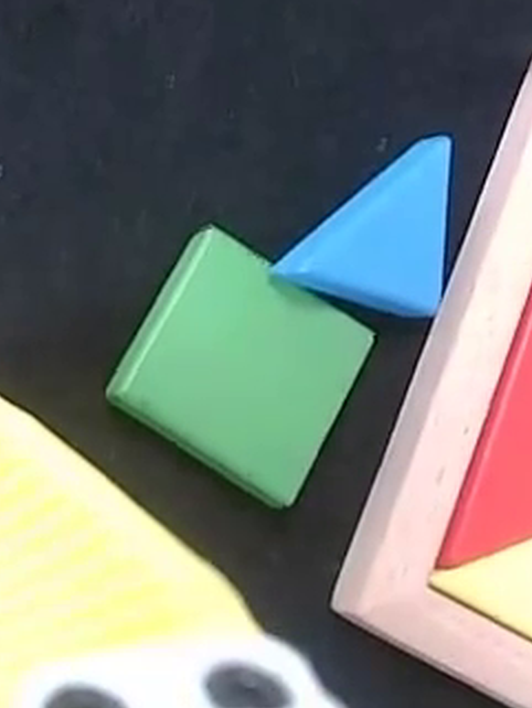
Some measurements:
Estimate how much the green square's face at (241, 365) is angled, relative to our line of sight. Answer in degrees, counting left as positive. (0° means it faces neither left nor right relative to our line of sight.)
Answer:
-23
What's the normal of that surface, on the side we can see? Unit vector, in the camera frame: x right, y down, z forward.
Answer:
[0.42, -0.06, -0.91]
